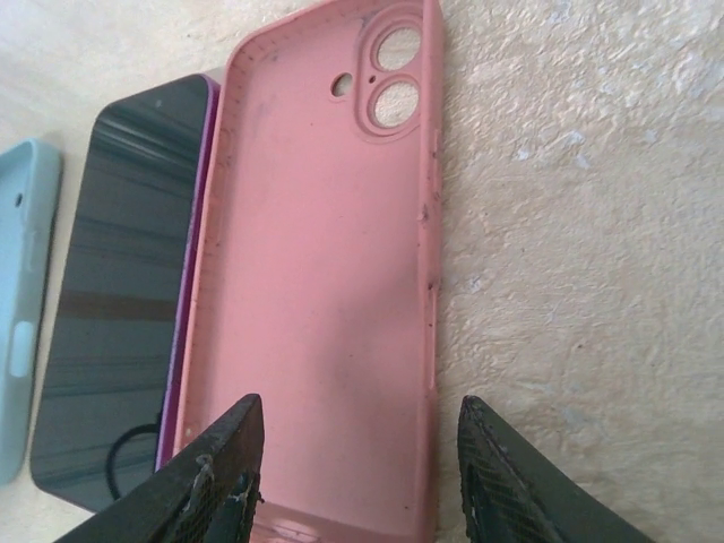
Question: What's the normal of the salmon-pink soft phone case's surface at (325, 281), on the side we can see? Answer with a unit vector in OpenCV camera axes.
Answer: (-0.46, -0.20, -0.86)

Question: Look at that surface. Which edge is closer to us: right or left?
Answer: Right

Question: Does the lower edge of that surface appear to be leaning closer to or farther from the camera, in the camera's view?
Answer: Closer

